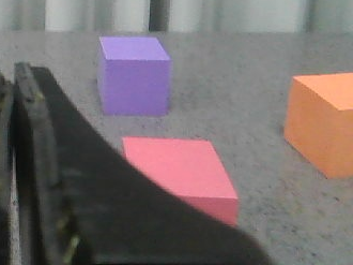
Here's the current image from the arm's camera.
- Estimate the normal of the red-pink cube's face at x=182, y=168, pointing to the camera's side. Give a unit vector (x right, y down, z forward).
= x=0.11, y=-0.86, z=-0.50
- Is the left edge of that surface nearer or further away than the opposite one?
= nearer
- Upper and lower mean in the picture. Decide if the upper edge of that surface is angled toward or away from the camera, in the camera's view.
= away
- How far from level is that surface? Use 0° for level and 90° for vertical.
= 1°
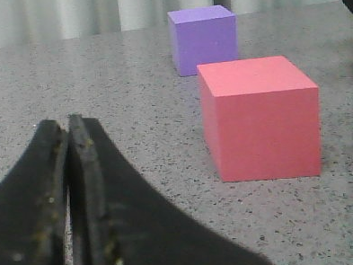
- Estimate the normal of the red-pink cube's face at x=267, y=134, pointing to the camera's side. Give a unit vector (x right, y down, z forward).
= x=0.11, y=0.45, z=-0.88
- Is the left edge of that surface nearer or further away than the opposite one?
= nearer
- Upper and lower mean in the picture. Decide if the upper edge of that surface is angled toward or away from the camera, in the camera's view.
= toward
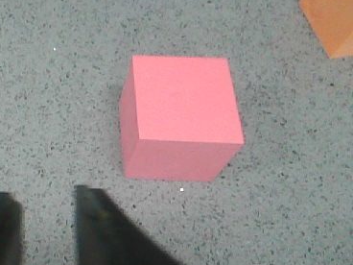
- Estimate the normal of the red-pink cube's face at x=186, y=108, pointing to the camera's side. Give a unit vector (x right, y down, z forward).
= x=0.25, y=-0.46, z=-0.85
